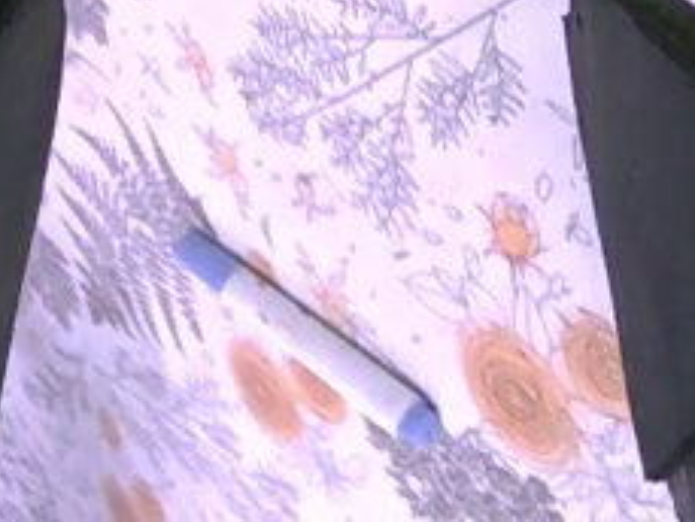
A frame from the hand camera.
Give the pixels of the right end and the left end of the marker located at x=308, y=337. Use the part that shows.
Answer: x=442, y=439 and x=180, y=239
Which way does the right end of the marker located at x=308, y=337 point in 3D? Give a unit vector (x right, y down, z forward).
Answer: x=0.67, y=0.43, z=-0.60
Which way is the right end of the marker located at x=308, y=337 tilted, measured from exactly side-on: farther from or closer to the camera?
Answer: closer
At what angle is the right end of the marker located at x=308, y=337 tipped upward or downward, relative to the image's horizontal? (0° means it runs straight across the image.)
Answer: 37° down
